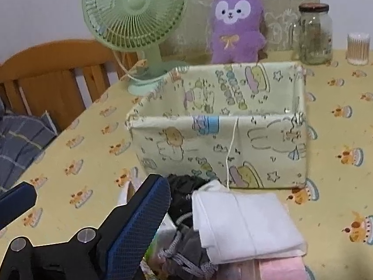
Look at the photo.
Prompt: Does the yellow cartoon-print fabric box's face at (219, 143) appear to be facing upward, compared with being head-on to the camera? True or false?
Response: False

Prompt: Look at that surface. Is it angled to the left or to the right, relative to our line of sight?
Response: To the left

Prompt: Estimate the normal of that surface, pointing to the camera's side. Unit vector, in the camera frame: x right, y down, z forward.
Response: (-0.30, 0.58, -0.76)

